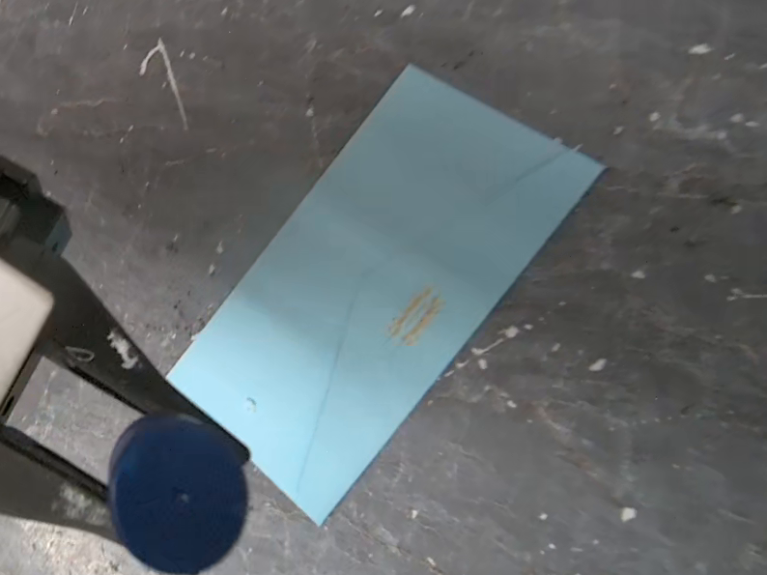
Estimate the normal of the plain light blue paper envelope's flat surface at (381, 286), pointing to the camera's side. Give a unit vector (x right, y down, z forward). [0.00, -0.26, -0.97]
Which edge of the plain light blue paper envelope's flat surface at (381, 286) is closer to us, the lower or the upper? The lower edge
